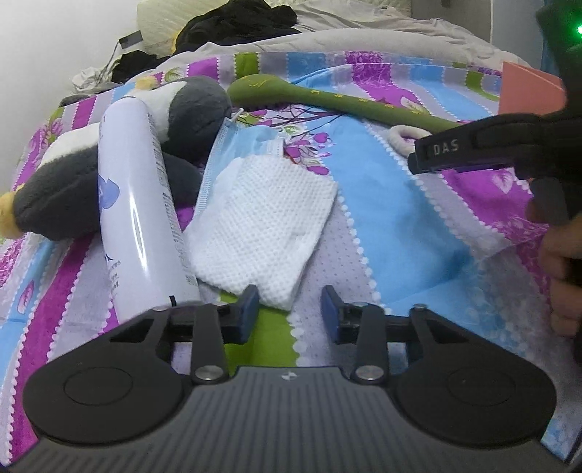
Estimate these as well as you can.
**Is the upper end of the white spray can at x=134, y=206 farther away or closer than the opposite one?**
Farther away

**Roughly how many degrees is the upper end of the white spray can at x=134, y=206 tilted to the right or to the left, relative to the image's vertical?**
10 degrees left

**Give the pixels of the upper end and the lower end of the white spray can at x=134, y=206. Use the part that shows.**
x=123, y=97 and x=160, y=312

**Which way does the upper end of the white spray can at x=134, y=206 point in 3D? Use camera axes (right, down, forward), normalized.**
(-0.43, -0.84, 0.32)

